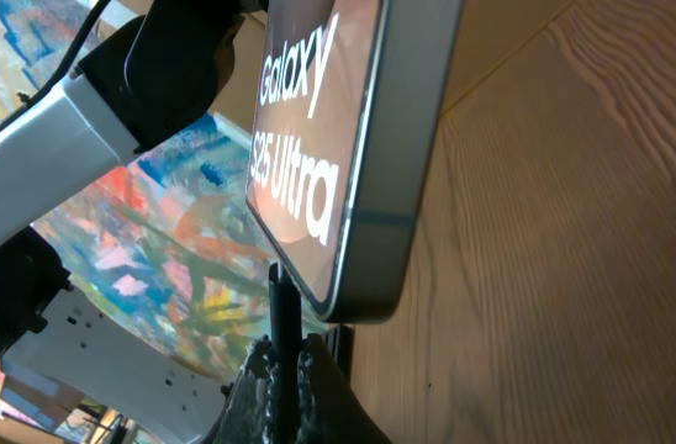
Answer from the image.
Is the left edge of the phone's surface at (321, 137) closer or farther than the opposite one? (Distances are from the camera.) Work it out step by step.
Normal (right, down, forward): (-0.93, -0.10, -0.37)
Result: farther
